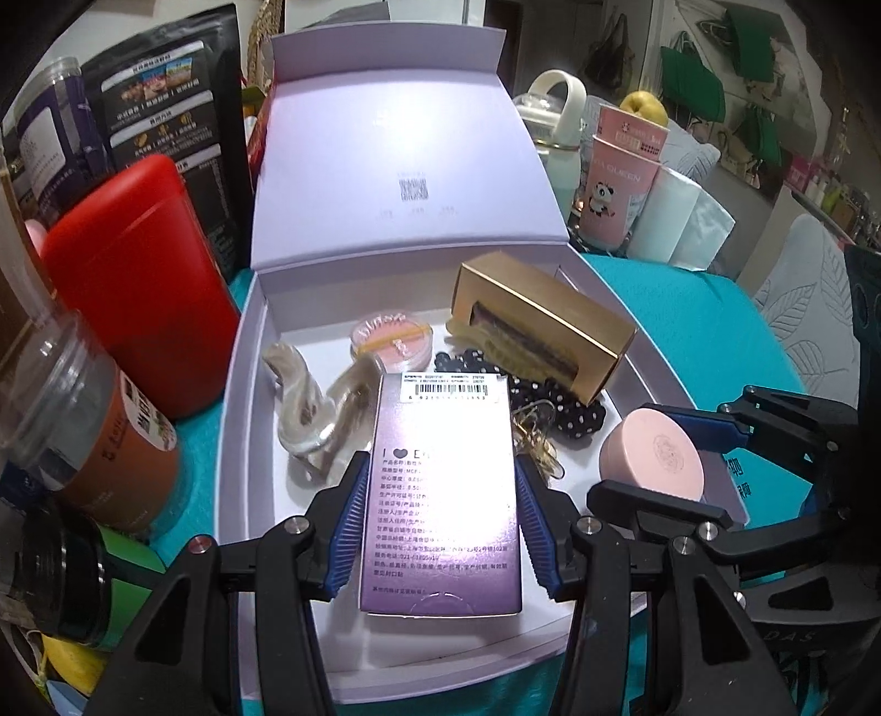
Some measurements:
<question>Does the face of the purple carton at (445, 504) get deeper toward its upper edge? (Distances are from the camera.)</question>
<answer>Yes</answer>
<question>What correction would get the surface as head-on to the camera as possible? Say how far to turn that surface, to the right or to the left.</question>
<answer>Turn it left by 3°</answer>
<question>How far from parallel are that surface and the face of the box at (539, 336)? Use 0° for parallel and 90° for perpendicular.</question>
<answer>80°</answer>
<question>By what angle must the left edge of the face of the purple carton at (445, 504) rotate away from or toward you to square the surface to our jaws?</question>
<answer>Turn it away from me by 1°</answer>
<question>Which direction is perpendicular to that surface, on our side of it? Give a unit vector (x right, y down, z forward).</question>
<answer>(0.04, -0.61, -0.79)</answer>
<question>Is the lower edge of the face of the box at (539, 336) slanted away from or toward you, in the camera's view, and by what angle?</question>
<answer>Away by 26°</answer>
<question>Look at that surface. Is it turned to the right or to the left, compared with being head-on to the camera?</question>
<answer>Left</answer>
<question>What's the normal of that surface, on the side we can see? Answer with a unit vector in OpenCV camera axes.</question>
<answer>(-0.68, 0.43, -0.60)</answer>
